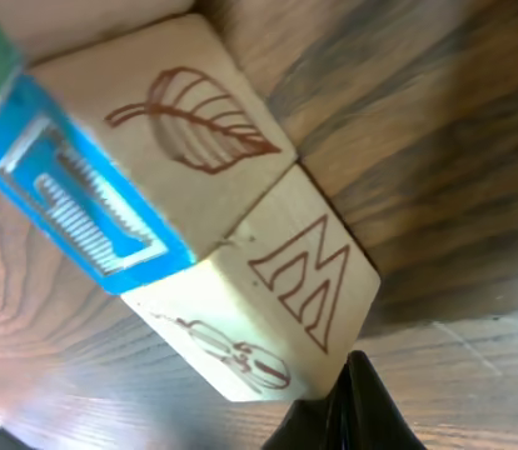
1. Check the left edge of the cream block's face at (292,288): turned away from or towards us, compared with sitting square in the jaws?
Towards us
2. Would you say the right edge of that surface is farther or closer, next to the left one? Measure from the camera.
Farther
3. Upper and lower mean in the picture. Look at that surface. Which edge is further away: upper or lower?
The upper edge
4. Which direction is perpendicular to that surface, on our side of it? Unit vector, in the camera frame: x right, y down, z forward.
x=0.61, y=-0.22, z=-0.76
